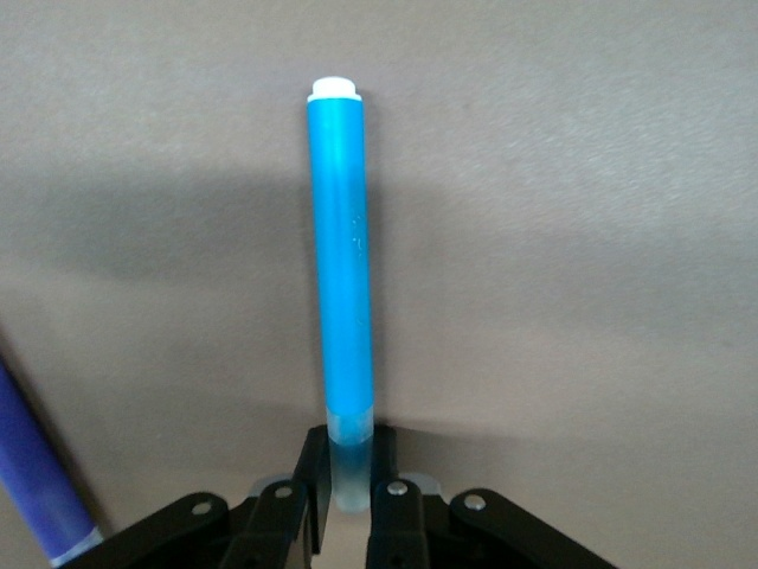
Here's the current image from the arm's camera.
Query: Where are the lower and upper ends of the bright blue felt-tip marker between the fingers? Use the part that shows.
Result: <358, 512> and <330, 77>
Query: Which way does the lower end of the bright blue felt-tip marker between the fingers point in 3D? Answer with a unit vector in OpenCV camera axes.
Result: [0.04, 0.97, 0.24]
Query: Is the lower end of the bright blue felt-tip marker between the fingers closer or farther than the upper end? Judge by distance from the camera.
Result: Farther
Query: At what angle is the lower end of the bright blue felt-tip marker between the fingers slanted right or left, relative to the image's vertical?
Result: 4 degrees right
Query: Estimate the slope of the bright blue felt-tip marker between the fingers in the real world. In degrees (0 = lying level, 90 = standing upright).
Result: 2 degrees
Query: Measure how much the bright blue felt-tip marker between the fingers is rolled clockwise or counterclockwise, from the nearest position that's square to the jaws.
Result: 2 degrees counterclockwise
